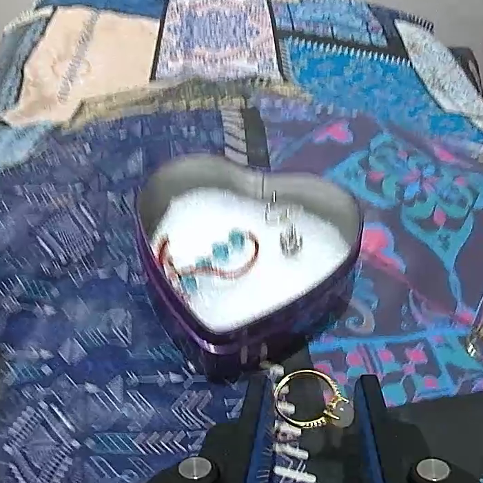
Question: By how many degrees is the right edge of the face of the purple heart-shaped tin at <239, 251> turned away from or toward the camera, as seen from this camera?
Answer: 1 deg away

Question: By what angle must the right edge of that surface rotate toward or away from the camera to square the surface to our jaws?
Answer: Turn it 8 deg toward the camera

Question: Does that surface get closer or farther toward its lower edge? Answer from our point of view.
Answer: Closer

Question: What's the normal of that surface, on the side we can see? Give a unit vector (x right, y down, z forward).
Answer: [0.02, -0.72, -0.69]

